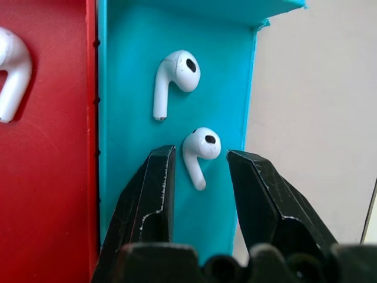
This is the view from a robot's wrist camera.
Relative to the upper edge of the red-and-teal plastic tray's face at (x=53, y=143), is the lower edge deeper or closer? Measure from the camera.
deeper
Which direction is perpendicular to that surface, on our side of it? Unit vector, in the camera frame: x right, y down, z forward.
[0.29, 0.20, -0.94]
